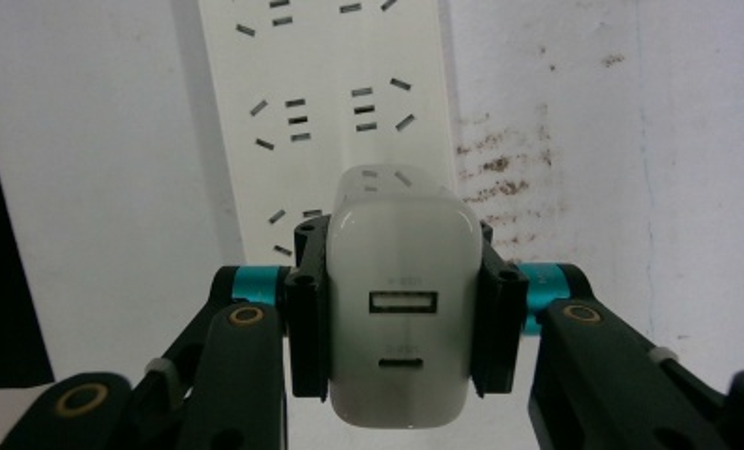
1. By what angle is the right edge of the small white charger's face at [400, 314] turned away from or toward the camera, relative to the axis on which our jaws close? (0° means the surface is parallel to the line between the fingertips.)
1° toward
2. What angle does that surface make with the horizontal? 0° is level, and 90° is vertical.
7°
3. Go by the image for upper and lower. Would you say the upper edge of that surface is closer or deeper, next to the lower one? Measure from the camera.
closer
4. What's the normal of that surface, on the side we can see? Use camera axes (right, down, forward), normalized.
[0.04, 0.25, -0.97]
